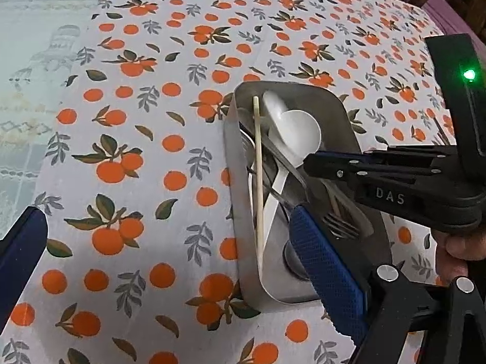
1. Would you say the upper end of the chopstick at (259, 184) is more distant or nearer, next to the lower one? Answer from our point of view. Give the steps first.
Ends: upper (255, 96); lower (258, 272)
Axis, lower to upper (right, down, forward): [-0.01, -0.94, 0.35]
Result: more distant
